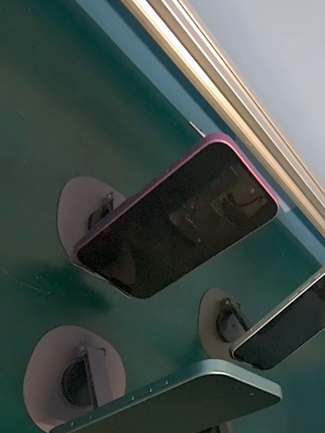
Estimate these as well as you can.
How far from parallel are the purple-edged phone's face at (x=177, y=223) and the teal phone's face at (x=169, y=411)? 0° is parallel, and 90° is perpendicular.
8°.
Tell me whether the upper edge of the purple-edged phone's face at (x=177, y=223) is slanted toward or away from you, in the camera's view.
Toward me.
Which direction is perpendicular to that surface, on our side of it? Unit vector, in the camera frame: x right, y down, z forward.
[-0.08, 0.65, -0.76]
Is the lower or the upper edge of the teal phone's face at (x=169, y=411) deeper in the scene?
The lower edge.
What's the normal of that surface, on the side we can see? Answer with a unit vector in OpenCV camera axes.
[0.01, 0.73, -0.68]
